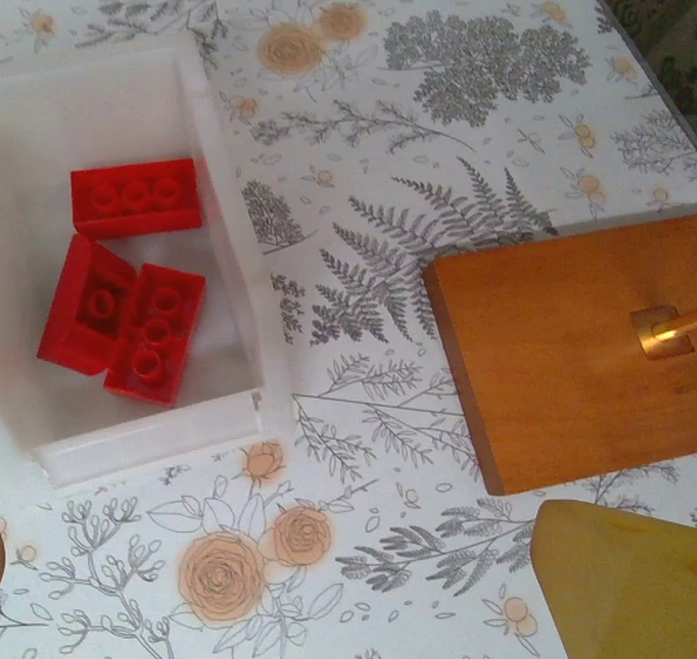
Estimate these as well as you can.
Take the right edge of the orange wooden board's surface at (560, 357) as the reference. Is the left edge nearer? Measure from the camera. Yes
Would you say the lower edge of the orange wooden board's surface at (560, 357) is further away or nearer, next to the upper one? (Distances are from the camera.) Nearer
